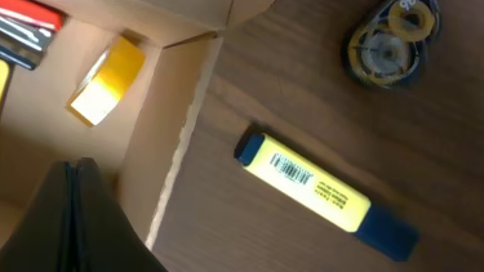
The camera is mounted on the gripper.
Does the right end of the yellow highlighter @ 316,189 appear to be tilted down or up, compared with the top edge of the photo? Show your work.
Ends: right 411,251; left 241,141
Result: down

